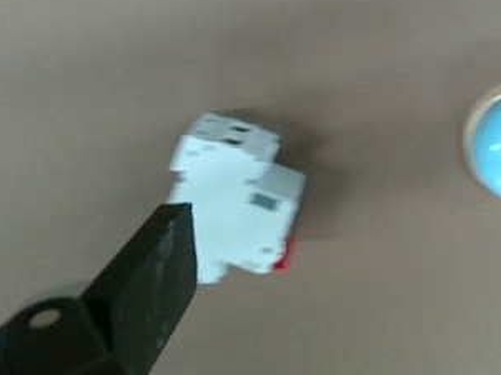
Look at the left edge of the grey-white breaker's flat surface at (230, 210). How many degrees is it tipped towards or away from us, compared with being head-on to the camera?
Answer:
Away from us by 13°
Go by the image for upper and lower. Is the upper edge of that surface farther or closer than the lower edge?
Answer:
Closer
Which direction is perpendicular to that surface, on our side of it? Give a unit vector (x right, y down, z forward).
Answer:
x=-0.18, y=0.42, z=-0.89
